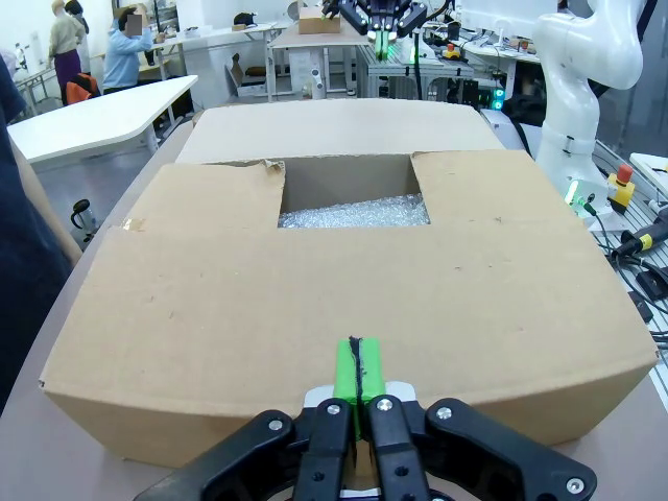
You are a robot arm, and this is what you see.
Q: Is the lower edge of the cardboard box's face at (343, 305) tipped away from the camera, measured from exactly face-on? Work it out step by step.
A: Normal (right, down, forward): (-0.02, -0.73, -0.69)
Result: No.
